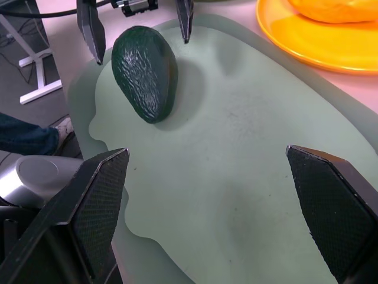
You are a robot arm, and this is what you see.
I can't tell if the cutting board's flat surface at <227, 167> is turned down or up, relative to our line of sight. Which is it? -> Up.
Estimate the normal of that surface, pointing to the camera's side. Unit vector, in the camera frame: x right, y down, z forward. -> x=-0.17, y=-0.52, z=-0.84
